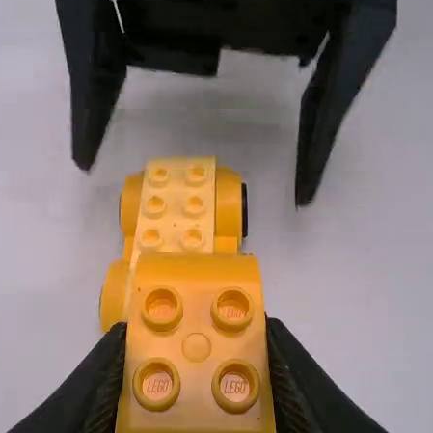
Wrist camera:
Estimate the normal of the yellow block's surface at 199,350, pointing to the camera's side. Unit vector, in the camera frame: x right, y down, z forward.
[0.06, -0.55, -0.83]
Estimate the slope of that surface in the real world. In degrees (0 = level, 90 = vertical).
5 deg.
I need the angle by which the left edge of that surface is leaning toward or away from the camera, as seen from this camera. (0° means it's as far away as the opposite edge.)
1 deg toward.
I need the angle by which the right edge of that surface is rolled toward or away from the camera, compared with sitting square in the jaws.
1 deg away.
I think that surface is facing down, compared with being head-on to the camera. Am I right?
No.
